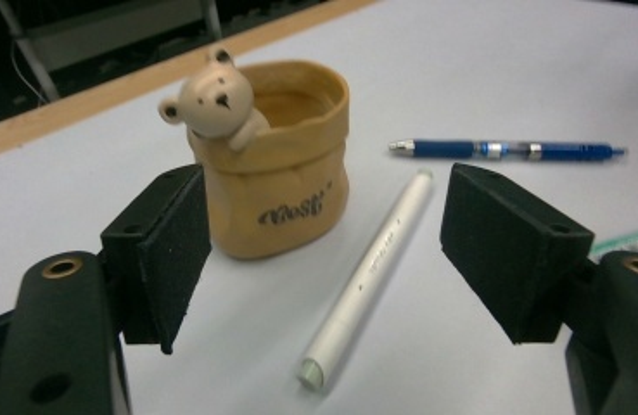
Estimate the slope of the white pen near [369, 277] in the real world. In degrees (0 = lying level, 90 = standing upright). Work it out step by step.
Ends: upper [430, 172]; lower [305, 385]
Axis, lower to upper (right, down, forward): (0.50, -0.61, 0.61)
Up: (-0.02, -0.71, -0.71)
Result: 0 degrees

